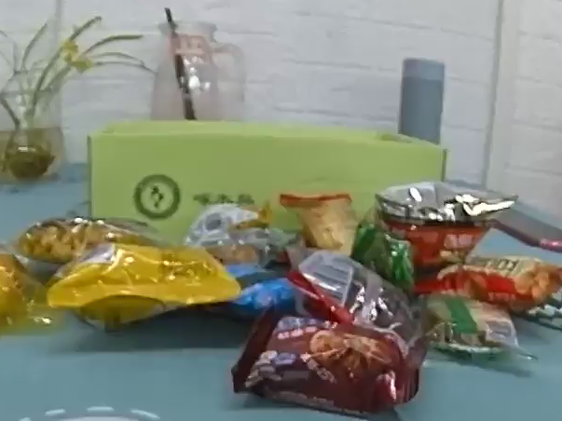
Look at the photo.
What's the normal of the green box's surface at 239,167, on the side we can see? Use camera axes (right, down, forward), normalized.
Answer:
(0.15, 0.15, -0.98)
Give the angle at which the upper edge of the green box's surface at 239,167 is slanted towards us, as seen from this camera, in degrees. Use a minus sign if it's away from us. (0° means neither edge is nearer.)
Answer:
5
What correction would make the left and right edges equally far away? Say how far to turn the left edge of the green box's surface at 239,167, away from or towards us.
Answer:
turn it 6° away from us
